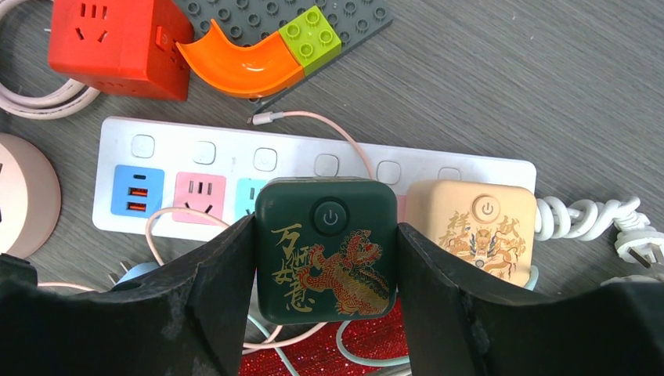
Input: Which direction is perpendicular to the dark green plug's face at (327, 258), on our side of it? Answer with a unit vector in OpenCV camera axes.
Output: [0.14, 0.04, -0.99]
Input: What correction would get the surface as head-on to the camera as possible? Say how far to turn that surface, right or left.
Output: Turn it left by 8 degrees.
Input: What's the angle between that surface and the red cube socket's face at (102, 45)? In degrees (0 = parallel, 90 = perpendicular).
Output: 9 degrees.
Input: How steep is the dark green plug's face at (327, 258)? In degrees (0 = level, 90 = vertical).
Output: 8 degrees.
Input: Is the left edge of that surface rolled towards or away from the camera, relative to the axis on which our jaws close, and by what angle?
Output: Towards by 8 degrees.
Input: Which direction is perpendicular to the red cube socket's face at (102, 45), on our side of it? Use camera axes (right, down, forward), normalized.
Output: [-0.01, 0.00, -1.00]
